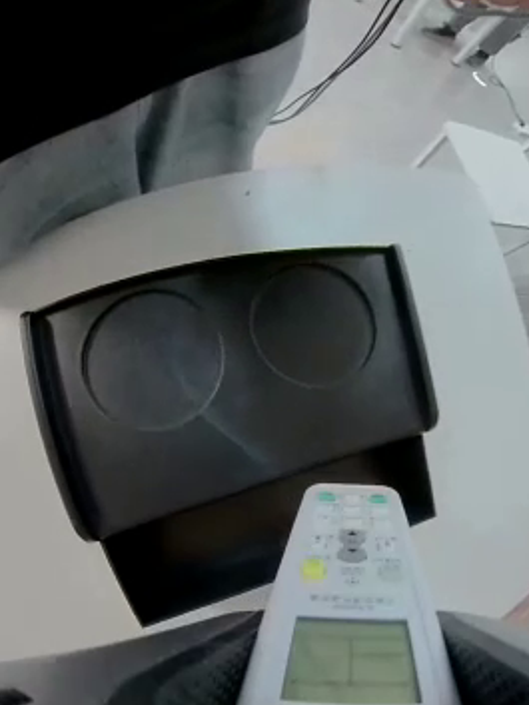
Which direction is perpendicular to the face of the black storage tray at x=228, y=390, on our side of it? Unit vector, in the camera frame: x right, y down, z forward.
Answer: [0.10, -0.24, -0.96]
